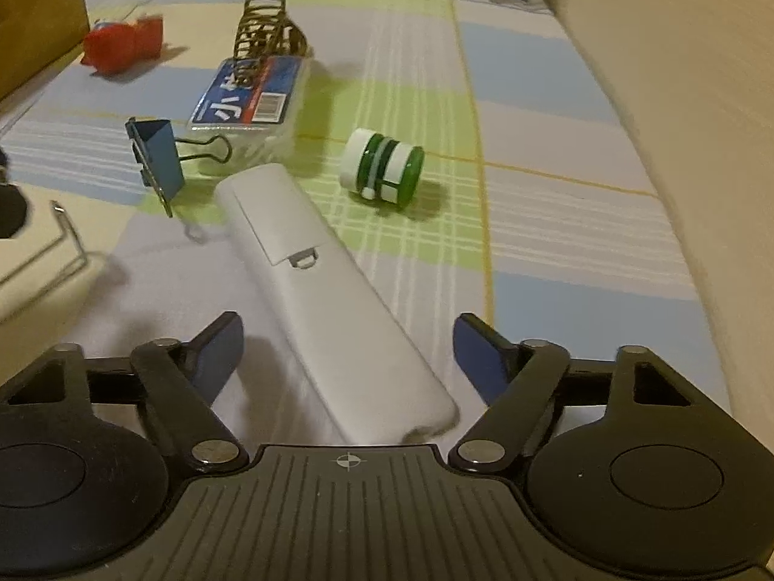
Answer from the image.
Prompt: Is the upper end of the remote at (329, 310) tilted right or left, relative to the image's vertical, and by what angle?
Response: 30 degrees left

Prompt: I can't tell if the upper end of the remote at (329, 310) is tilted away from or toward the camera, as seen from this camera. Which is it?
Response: away from the camera

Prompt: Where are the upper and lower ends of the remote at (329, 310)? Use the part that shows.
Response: (247, 165) and (416, 451)

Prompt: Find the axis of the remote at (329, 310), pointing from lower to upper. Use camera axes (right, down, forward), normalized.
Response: [-0.52, -0.78, 0.35]

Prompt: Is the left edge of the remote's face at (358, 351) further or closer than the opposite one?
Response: closer

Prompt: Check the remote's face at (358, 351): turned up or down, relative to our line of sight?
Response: up

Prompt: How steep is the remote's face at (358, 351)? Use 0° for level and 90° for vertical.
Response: 9 degrees

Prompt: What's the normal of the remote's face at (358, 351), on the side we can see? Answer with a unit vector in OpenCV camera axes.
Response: [0.19, -0.46, -0.87]

